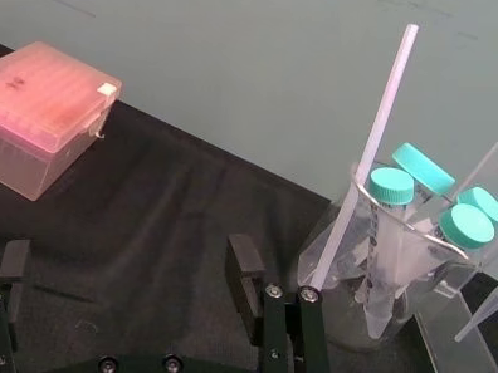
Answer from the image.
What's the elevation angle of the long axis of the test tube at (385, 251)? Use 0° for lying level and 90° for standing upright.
65 degrees
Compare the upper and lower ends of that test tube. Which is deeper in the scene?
lower
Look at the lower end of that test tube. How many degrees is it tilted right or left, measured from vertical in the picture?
left by 7 degrees
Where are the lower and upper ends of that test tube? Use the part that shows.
(374, 338) and (396, 168)
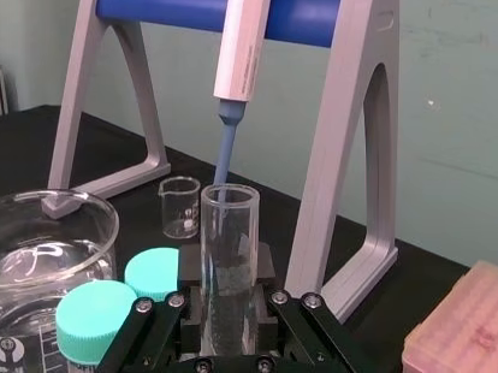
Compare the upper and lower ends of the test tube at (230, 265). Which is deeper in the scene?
lower
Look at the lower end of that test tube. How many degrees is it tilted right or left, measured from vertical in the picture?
0 degrees
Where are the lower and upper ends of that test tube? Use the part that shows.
(230, 356) and (230, 184)
